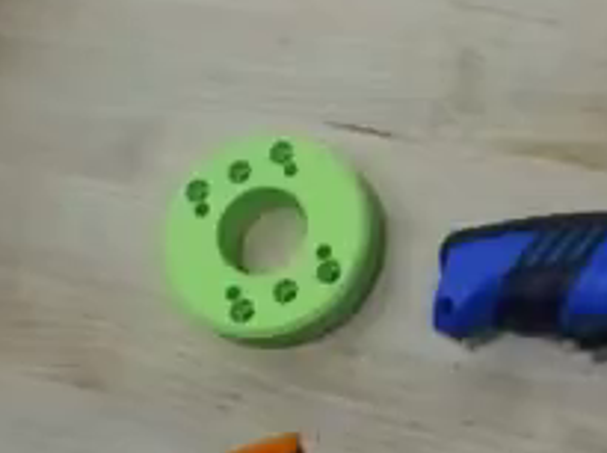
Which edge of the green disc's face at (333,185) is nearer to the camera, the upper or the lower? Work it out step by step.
Normal (right, down, forward): x=-0.33, y=-0.36, z=-0.87
Result: Lower.

